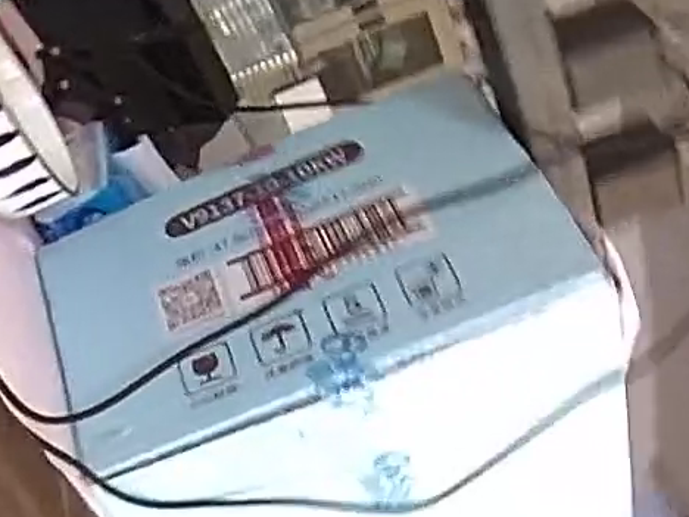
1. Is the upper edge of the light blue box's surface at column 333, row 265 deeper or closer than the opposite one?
deeper
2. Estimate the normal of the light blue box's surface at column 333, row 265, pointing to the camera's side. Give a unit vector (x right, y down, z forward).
x=-0.26, y=-0.64, z=-0.72
